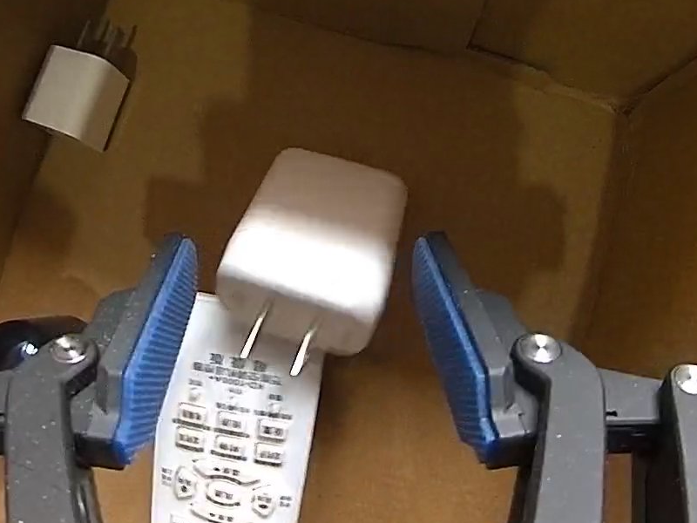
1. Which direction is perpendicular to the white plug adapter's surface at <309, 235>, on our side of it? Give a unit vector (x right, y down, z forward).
[0.09, -0.63, -0.77]
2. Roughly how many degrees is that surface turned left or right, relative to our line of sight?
Right by 4°.
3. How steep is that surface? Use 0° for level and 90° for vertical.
41°.
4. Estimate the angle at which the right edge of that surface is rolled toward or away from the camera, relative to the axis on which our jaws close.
Away by 2°.
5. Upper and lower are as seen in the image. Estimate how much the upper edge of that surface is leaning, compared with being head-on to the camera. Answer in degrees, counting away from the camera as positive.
42
